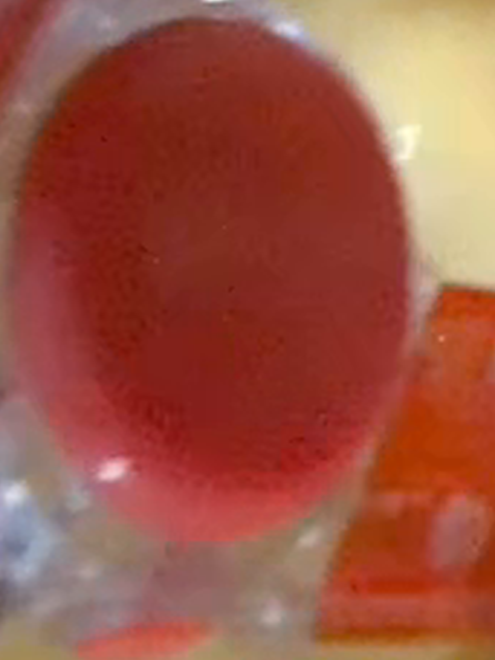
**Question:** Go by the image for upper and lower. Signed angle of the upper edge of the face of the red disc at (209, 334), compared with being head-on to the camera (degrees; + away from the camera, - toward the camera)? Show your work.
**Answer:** Normal (right, down, forward): [0.49, -0.04, -0.87]
Result: 2

